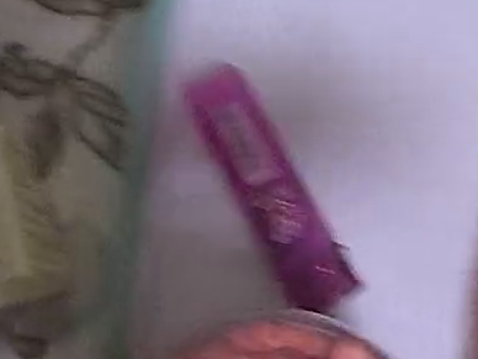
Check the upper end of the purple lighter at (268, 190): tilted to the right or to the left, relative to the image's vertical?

Left

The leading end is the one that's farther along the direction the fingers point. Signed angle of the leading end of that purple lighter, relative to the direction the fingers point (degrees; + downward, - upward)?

-35

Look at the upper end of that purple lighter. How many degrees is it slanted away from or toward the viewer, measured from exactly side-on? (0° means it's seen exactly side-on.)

Away by 17 deg

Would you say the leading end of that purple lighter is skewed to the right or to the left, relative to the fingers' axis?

Left

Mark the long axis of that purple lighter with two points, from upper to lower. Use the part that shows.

(204, 68) and (332, 311)

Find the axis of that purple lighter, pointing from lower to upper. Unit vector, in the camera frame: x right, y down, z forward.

[-0.43, -0.85, 0.31]

